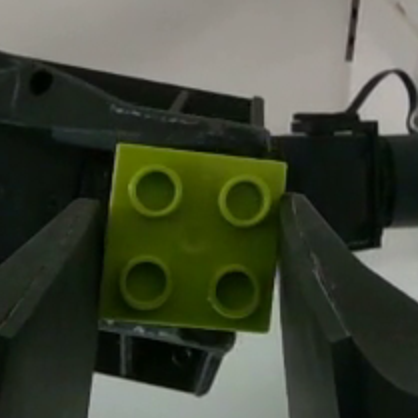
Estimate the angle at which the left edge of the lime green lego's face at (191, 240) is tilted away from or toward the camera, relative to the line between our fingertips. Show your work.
Normal (right, down, forward): (0.02, -0.02, -1.00)
Line between the fingertips: (1.00, -0.01, -0.02)
Result: 2° toward the camera
